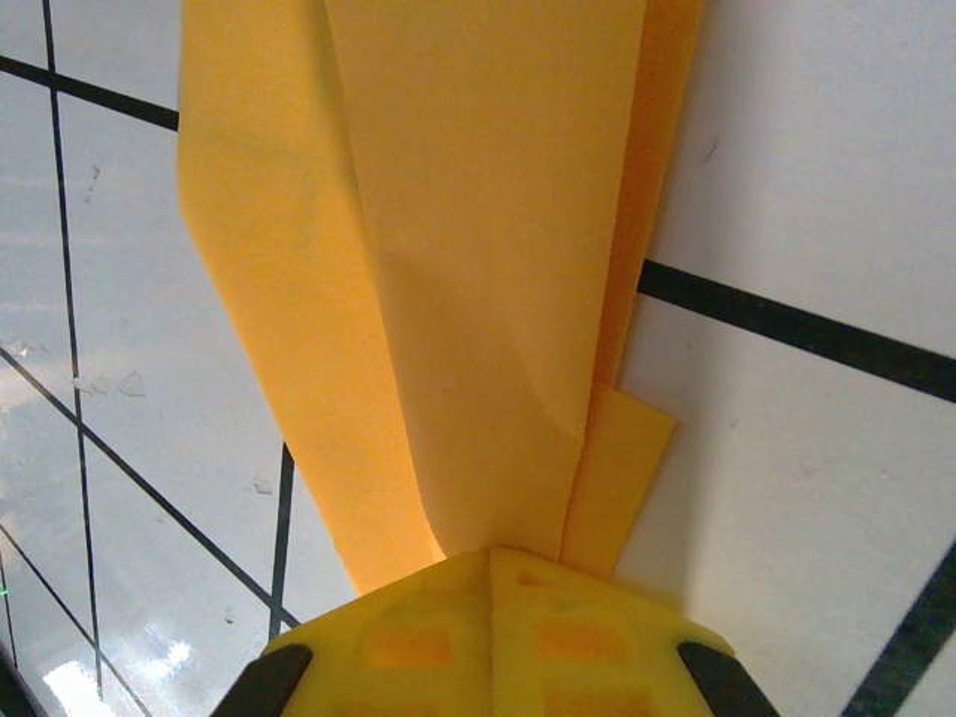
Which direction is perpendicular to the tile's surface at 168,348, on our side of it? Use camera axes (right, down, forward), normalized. [-0.58, 0.21, -0.79]
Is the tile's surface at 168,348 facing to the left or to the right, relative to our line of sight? left
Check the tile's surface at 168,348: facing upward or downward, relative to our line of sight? down
